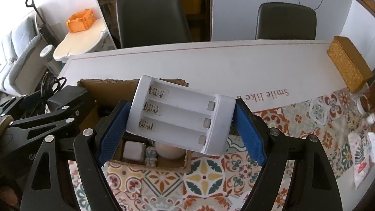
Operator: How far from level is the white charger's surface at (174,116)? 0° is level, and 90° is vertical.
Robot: 24 degrees
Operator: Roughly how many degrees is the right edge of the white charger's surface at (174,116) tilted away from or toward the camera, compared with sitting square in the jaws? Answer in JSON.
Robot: {"direction": "away", "degrees": 1}
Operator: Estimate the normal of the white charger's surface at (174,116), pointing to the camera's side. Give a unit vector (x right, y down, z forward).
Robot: x=0.06, y=-0.08, z=-0.99
